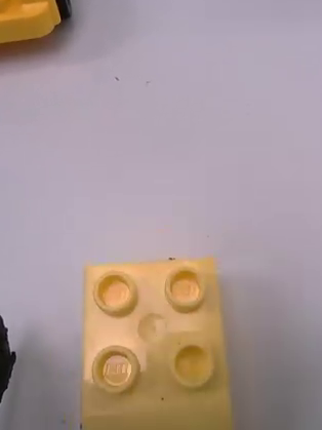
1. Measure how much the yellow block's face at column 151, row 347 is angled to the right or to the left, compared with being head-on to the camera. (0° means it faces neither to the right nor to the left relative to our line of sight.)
2° left
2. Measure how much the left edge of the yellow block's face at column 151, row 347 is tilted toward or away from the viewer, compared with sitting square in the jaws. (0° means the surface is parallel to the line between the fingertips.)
1° toward
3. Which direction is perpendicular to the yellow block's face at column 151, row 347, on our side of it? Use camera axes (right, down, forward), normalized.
x=-0.02, y=-0.39, z=-0.92
